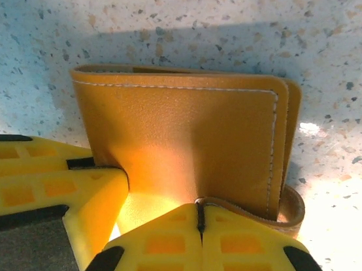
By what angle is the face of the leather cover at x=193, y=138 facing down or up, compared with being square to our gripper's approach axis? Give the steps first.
Normal (right, down, forward): [-0.36, 0.52, -0.78]
Fingers: [0.07, -0.48, 0.87]
Result: 4° down

